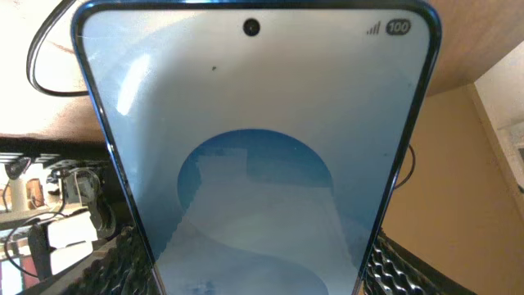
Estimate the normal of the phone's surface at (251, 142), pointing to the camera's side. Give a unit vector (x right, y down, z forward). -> [-0.02, 0.47, -0.88]
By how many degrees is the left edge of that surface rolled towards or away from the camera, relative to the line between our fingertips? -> away from the camera by 1 degree
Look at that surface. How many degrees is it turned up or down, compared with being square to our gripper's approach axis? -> down by 2 degrees
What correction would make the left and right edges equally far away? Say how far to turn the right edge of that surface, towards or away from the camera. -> turn it away from the camera by 4 degrees
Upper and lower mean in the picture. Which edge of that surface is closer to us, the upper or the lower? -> the upper edge
